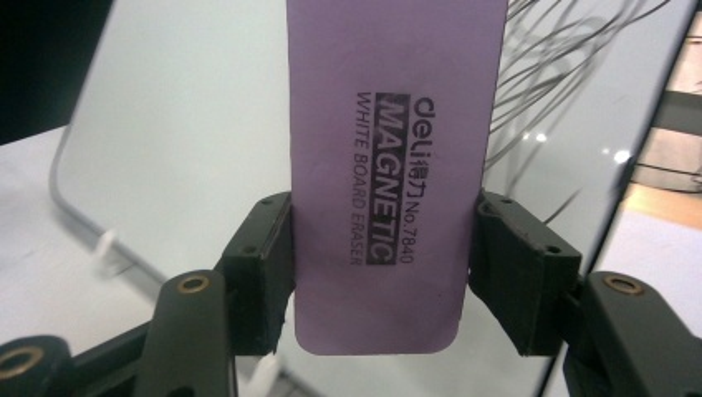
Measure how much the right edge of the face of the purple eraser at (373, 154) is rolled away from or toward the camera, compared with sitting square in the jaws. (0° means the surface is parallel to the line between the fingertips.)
2 degrees toward the camera
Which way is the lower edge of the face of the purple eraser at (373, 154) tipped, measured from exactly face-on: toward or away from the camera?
away from the camera
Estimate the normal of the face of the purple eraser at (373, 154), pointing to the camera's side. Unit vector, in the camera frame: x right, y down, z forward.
x=-0.03, y=0.29, z=-0.96
